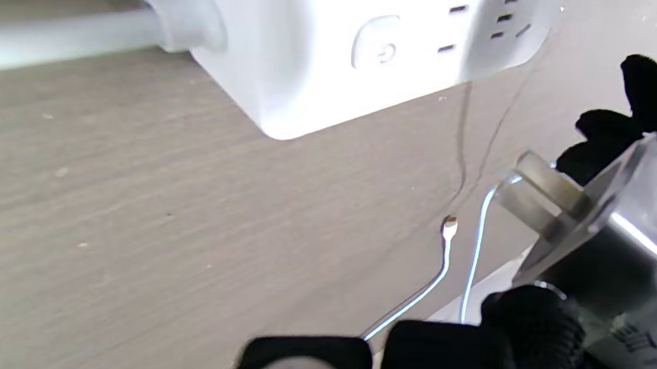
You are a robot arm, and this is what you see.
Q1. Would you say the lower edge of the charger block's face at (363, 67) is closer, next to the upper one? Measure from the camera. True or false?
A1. false

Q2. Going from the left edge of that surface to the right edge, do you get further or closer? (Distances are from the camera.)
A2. further

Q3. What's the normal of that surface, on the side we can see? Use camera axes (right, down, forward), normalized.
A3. (0.54, 0.66, -0.53)

